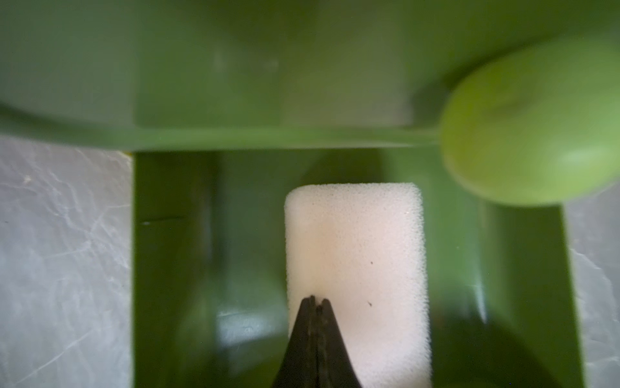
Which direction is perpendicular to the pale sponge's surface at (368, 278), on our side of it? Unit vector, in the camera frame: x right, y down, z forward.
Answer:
x=0.17, y=-0.03, z=-0.98
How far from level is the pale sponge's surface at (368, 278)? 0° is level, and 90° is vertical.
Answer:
5 degrees
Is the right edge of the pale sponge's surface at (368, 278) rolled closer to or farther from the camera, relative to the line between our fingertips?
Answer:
Farther from the camera
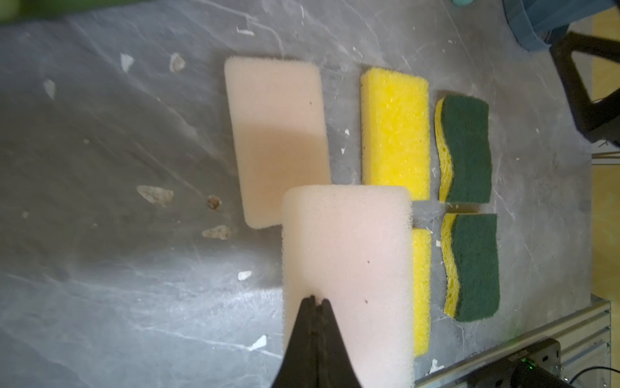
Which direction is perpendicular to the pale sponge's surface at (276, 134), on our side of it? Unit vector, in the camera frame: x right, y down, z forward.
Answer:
x=0.36, y=0.01, z=-0.93
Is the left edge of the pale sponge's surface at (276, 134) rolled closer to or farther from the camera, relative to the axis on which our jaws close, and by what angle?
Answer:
21 degrees closer to the camera
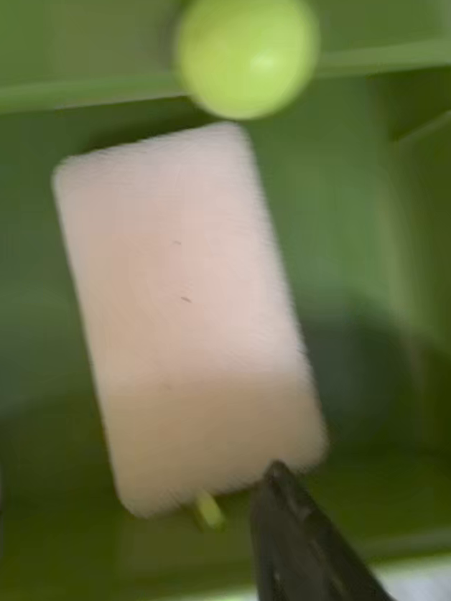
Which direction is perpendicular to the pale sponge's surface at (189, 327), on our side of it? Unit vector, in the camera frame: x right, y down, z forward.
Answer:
x=0.25, y=0.06, z=-0.97
